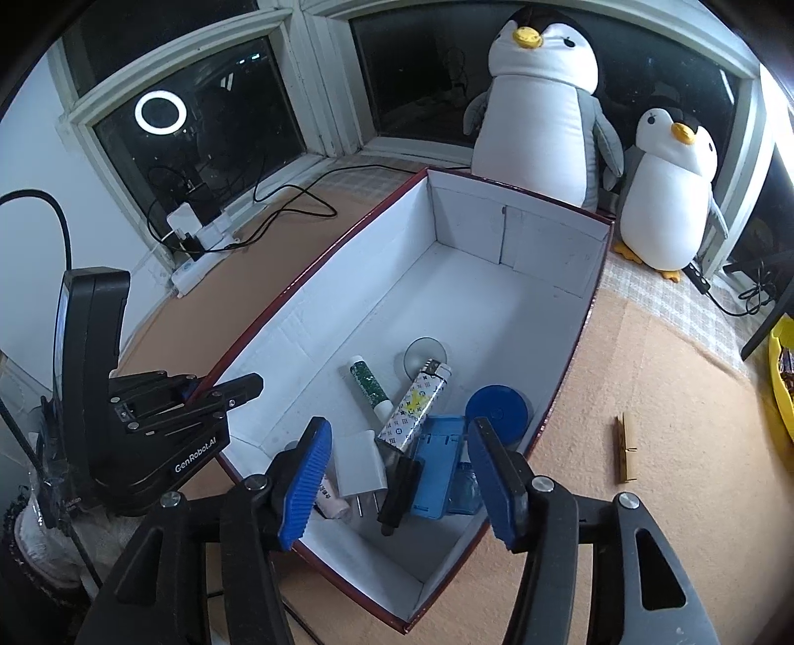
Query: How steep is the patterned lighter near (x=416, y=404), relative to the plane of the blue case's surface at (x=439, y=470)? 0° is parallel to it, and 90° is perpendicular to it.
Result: 13 degrees
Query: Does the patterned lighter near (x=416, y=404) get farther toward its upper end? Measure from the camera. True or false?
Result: true
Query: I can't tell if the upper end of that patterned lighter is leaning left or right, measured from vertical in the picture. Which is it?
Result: right
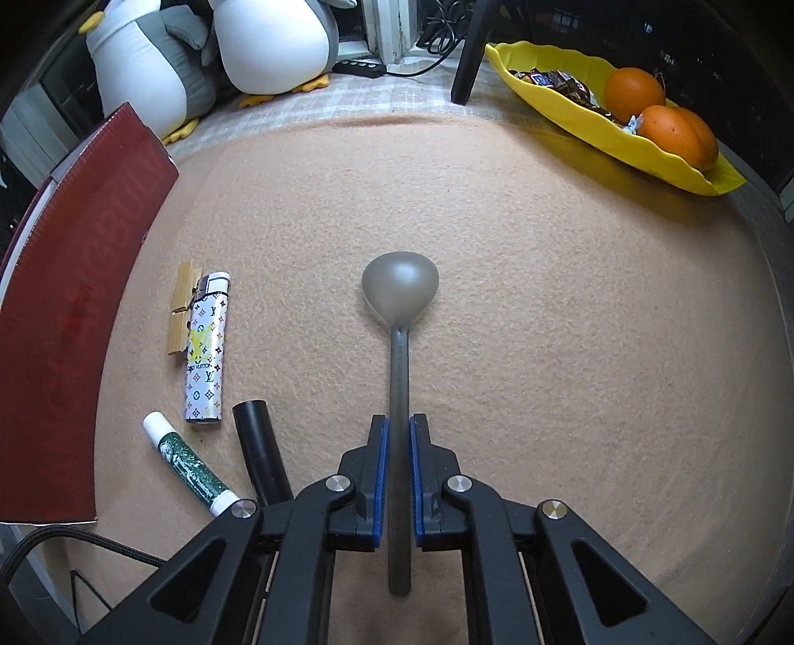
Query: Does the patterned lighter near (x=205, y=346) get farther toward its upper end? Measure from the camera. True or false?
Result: true
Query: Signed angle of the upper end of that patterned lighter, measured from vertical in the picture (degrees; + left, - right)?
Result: -5
